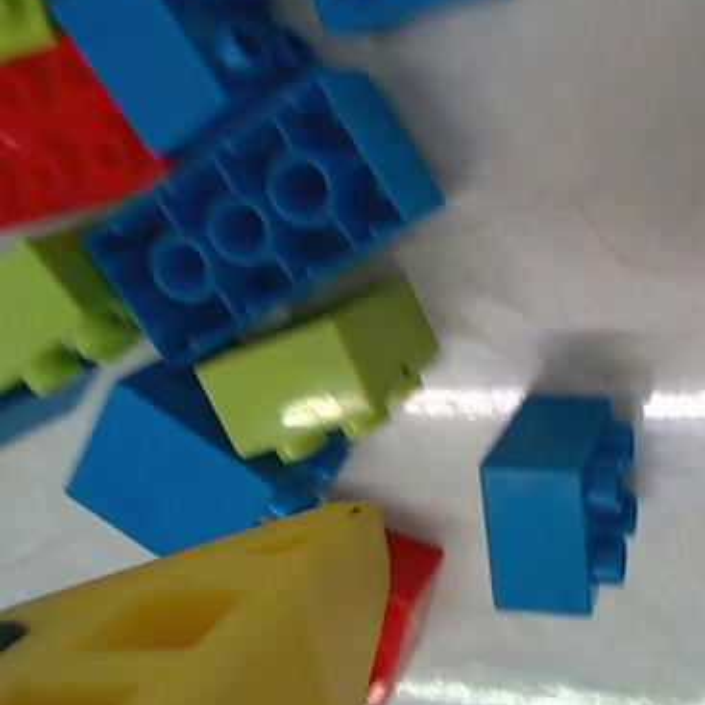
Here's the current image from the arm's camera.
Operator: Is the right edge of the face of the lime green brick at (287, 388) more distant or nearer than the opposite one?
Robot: nearer
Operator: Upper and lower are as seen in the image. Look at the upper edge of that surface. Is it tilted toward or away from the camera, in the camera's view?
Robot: toward
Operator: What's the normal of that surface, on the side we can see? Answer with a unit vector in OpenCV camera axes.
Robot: [-0.44, 0.35, -0.83]
